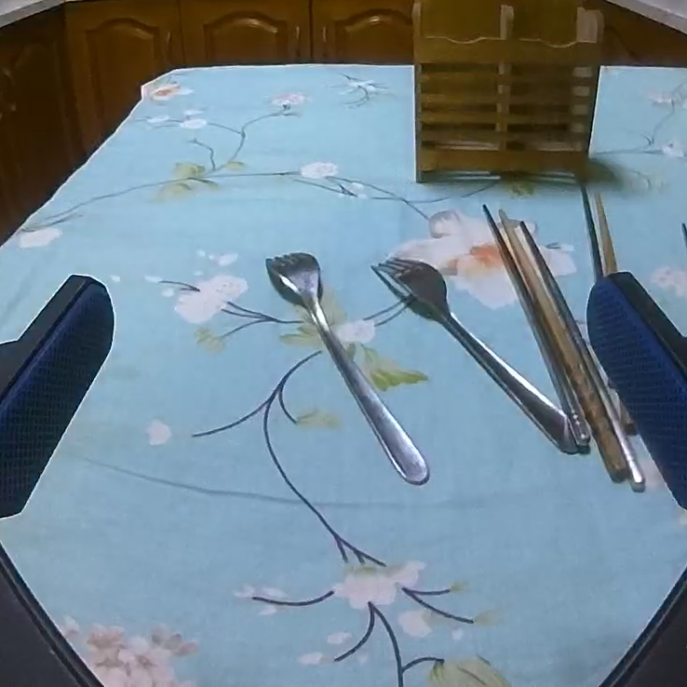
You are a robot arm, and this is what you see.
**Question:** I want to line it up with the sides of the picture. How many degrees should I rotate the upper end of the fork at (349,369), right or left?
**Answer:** turn it right by 31°

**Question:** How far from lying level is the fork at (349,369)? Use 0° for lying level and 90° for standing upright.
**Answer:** 1°

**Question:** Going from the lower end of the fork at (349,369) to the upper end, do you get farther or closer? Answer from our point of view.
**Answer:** farther

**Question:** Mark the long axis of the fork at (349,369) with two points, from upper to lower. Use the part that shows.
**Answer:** (281,251) and (422,484)

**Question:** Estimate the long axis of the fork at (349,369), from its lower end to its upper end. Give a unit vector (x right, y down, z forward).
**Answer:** x=-0.38, y=-0.64, z=0.66

